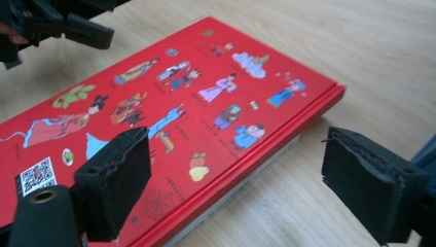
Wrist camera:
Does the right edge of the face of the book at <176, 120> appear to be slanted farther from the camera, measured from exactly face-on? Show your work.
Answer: Normal (right, down, forward): x=-0.13, y=-0.59, z=-0.80
Result: no
